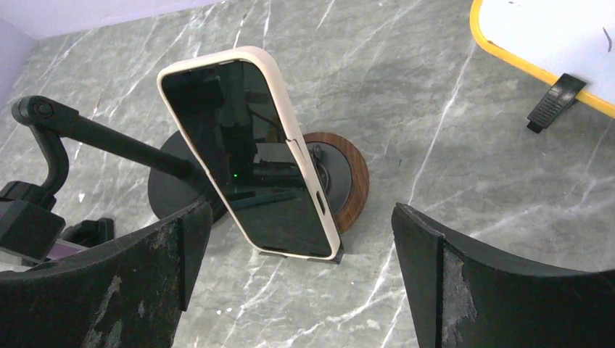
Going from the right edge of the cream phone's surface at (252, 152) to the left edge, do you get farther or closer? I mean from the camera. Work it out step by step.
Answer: Normal (right, down, forward): [-0.35, 0.62, -0.70]
Result: Farther
